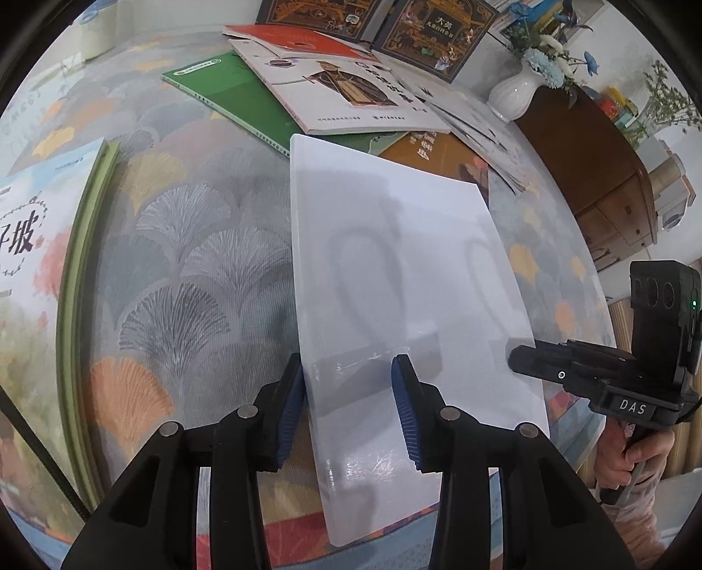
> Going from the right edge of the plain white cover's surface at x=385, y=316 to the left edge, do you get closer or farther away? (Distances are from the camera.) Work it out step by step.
Normal (right, down, forward): [0.38, -0.33, -0.86]
Result: closer
